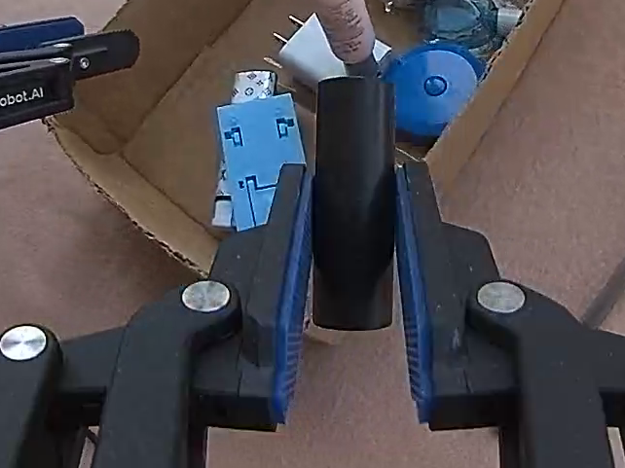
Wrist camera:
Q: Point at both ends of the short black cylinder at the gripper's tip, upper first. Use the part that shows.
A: (357, 77) and (353, 330)
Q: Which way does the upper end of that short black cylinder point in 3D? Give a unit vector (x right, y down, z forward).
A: x=0.02, y=-1.00, z=-0.09
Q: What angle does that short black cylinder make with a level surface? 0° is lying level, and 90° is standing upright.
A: 21°
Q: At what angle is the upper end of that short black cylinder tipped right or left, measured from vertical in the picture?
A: right by 1°
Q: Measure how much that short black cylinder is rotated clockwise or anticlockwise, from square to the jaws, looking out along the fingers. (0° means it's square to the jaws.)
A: clockwise by 1°
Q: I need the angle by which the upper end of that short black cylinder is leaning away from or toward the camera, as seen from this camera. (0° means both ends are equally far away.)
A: toward by 2°
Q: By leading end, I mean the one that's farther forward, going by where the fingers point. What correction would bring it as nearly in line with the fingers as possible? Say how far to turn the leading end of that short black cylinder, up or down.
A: turn it down by 61°
